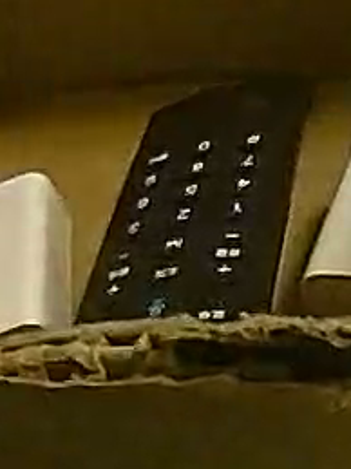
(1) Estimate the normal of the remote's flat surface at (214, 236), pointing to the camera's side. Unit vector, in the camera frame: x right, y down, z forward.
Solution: x=-0.37, y=-0.78, z=-0.50
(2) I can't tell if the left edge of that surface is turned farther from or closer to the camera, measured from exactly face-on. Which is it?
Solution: farther
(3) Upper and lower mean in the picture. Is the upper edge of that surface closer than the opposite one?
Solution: no
